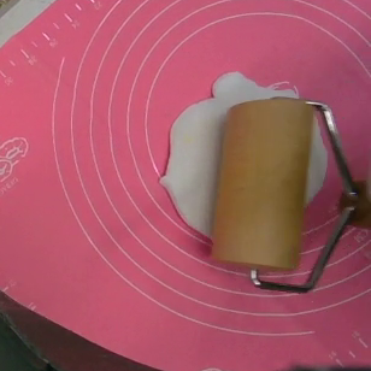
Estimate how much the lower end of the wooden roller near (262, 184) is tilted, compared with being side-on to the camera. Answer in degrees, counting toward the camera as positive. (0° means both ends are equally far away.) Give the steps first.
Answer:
Ends: lower (255, 268); upper (268, 99)
Axis, upper to lower (right, down, forward): [-0.05, 1.00, 0.00]
Result: 0
